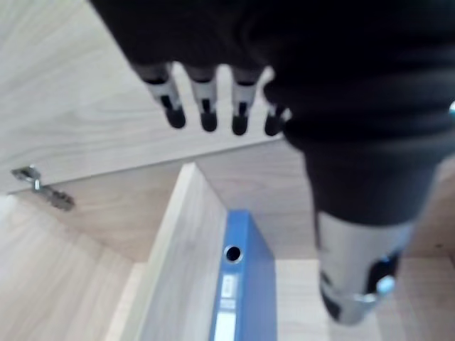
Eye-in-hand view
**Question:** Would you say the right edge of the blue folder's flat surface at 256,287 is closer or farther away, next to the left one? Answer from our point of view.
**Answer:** farther away

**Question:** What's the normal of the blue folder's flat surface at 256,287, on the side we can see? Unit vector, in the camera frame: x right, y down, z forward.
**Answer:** [0.92, -0.16, -0.36]

